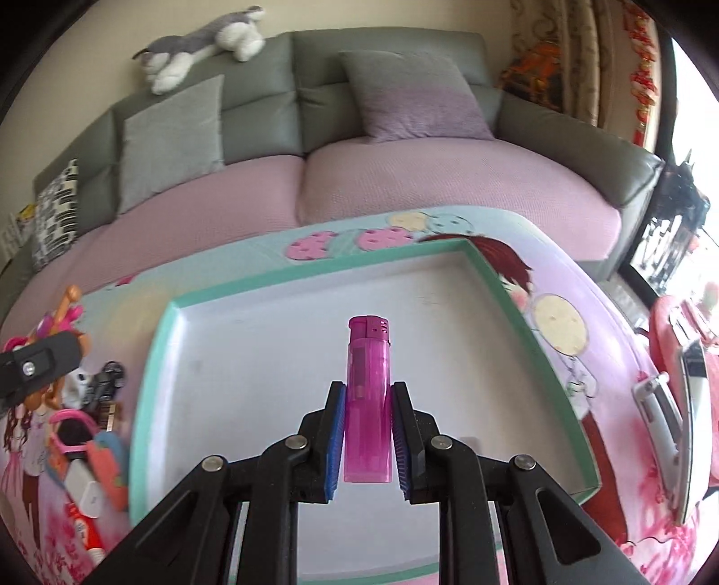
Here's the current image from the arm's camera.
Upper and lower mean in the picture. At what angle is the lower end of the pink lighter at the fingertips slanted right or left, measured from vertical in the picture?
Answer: 1° left
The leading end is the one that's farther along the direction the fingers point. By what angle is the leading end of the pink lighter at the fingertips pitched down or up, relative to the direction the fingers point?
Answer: 43° up
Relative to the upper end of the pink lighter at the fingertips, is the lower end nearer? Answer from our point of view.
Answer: yep
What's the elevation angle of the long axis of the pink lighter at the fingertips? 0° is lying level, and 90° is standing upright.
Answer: 9°
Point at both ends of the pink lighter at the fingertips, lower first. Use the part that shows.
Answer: (368, 482) and (370, 315)
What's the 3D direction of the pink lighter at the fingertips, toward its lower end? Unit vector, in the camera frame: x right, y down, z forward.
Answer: x=-0.03, y=0.80, z=-0.60
